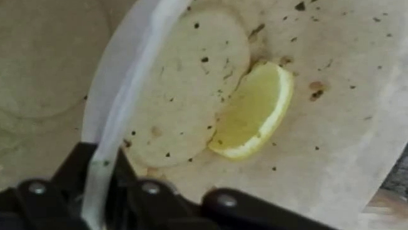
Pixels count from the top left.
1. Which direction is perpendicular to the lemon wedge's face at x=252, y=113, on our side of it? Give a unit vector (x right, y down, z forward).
x=-0.26, y=-0.12, z=-0.96
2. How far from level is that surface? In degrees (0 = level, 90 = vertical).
66°
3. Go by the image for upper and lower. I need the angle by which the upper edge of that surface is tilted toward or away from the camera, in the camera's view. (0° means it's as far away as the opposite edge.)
away from the camera by 7°
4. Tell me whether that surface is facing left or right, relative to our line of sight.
left
